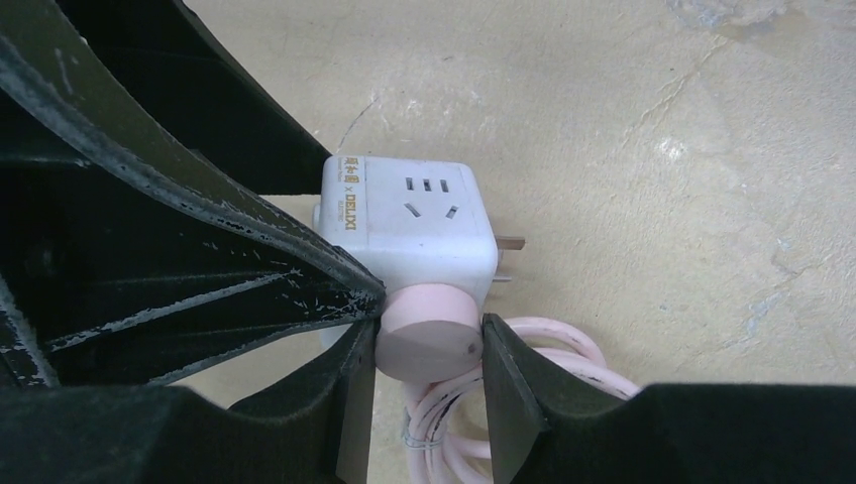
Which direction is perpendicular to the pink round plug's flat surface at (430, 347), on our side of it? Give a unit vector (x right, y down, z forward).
(0.05, 0.54, -0.84)
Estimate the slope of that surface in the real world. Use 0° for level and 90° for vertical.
43°
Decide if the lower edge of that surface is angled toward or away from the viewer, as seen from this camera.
away
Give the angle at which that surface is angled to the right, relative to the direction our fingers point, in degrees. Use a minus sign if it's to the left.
4
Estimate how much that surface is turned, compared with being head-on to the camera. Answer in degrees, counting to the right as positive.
5
